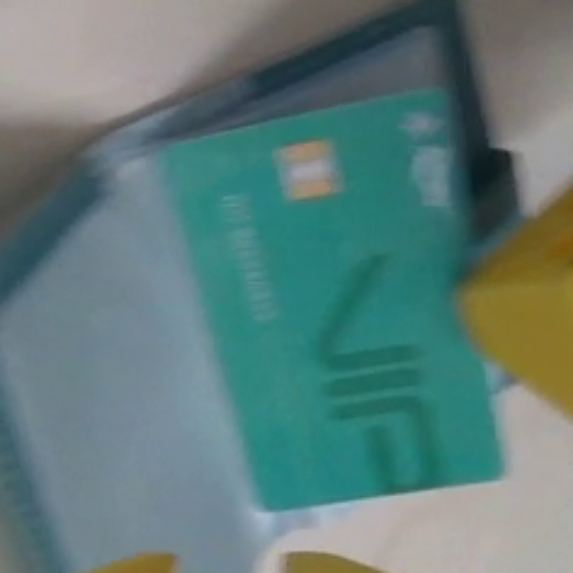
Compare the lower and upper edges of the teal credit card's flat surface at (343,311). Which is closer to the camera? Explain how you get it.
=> Normal (right, down, forward): (-0.03, 0.37, -0.93)
Result: upper
